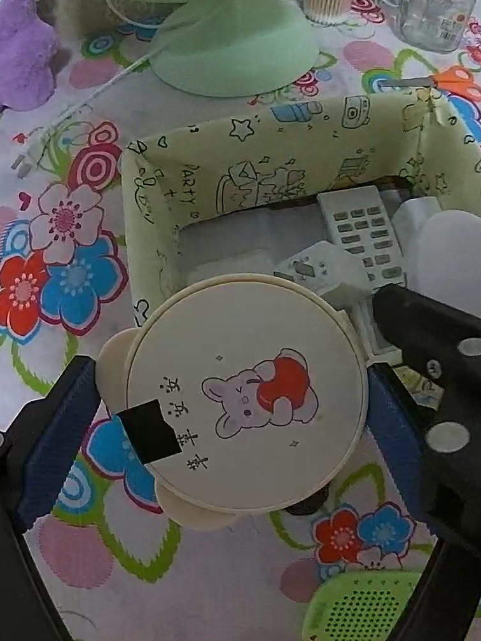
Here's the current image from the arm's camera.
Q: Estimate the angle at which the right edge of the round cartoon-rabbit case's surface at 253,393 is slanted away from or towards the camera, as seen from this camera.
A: 3° away from the camera
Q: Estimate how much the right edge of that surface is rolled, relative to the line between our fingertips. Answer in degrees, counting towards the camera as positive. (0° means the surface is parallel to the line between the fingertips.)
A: 2
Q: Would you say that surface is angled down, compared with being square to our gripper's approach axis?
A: no
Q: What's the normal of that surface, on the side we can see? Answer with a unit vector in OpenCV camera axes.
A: x=0.01, y=-0.11, z=-0.99
